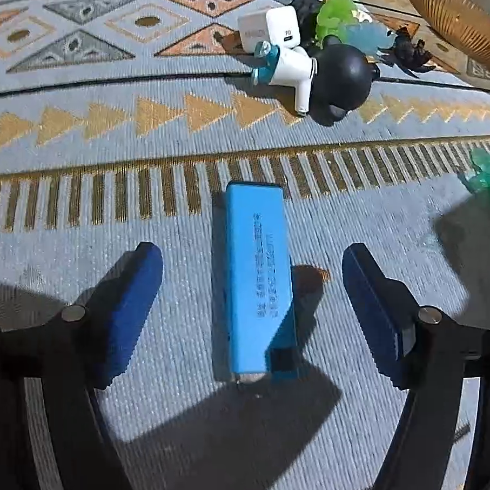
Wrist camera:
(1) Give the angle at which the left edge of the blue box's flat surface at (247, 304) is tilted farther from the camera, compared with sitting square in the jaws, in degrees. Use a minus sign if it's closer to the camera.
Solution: -14
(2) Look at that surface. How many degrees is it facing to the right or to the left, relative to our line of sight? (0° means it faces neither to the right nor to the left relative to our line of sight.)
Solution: to the right by 15°
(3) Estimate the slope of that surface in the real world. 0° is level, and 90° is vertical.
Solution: 6°
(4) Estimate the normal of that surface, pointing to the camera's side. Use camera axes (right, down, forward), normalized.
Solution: (0.25, -0.29, -0.93)
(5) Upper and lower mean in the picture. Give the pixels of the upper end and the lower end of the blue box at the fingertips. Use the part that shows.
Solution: (252, 180) and (268, 380)
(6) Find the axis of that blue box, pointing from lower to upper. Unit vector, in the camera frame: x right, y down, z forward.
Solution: (-0.06, -0.96, 0.28)
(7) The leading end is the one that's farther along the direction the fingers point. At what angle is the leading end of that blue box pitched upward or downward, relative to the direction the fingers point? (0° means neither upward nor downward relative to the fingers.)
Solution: upward by 44°
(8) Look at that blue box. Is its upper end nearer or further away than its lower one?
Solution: further away
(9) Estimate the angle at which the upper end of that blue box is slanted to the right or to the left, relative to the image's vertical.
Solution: to the left by 5°
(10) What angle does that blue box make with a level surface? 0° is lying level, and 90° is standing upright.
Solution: 5°
